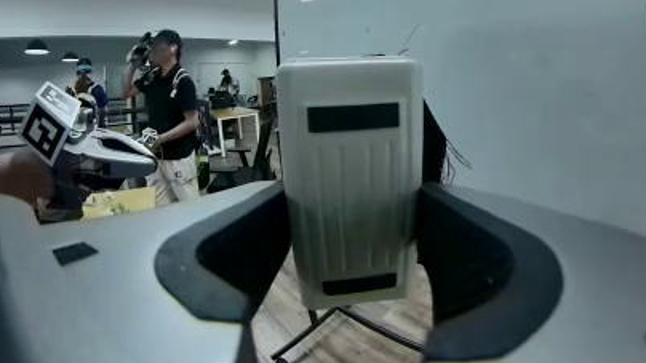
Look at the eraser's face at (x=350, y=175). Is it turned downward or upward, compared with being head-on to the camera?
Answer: Down.
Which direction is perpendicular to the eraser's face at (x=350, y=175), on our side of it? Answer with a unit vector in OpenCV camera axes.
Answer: (-0.02, 0.45, -0.89)
